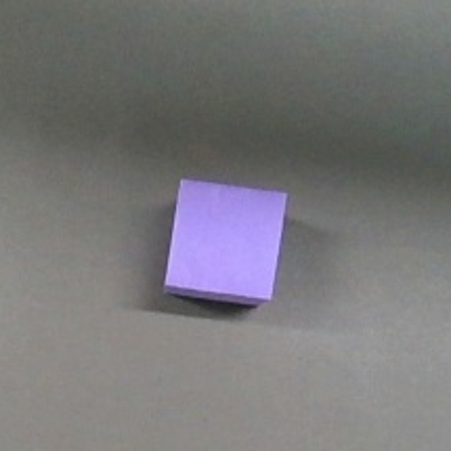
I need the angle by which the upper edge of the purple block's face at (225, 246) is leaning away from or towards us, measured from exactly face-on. away from us by 7 degrees
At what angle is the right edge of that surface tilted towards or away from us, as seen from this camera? away from us by 5 degrees
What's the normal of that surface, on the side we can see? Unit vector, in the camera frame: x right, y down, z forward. x=0.09, y=-0.14, z=-0.99
